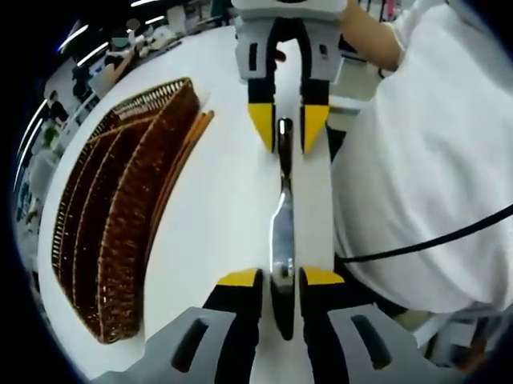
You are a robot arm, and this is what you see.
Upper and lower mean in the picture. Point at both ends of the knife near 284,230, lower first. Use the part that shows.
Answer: 280,340 and 283,118
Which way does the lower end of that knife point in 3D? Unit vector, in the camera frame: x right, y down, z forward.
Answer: [-0.07, 0.90, -0.44]
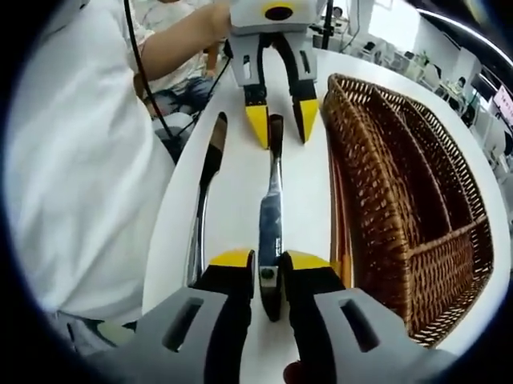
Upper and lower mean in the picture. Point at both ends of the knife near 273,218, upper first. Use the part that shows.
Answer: 277,114 and 265,320
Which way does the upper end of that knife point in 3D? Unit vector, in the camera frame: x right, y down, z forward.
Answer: [0.10, -0.85, 0.51]
